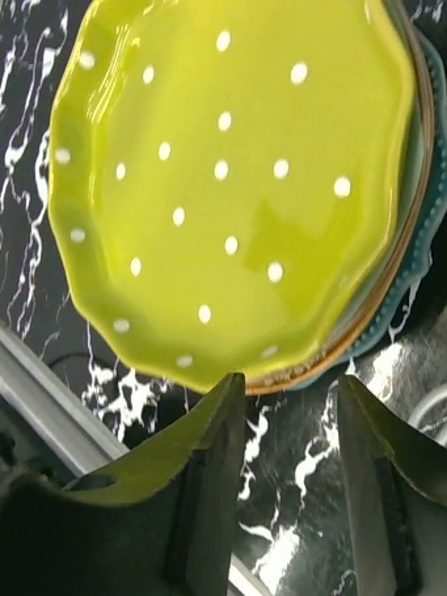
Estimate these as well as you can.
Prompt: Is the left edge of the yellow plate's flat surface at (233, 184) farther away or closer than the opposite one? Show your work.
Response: Normal (right, down, forward): [-0.65, 0.02, -0.76]
Result: farther away

